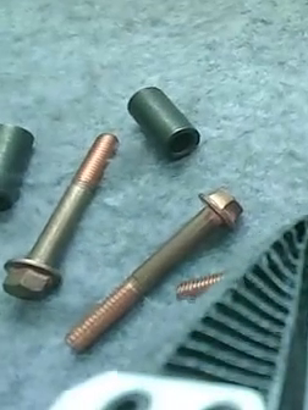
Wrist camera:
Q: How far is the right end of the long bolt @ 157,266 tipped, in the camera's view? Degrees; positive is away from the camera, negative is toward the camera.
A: -5
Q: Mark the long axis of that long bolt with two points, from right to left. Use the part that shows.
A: 233,197 and 71,347
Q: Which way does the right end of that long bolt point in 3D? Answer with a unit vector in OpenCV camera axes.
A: x=0.73, y=-0.68, z=-0.02
